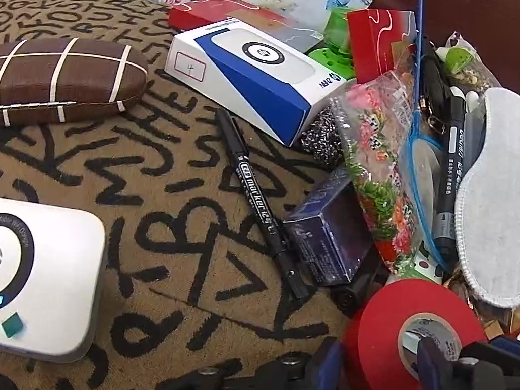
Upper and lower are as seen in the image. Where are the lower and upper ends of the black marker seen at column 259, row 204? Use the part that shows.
column 302, row 299 and column 221, row 107
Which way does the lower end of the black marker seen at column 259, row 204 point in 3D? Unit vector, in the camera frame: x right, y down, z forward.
x=0.33, y=0.74, z=-0.59
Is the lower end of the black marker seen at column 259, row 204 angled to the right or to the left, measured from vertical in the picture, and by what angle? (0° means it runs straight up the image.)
To the right by 23 degrees.
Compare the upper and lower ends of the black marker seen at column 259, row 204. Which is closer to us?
The lower end.
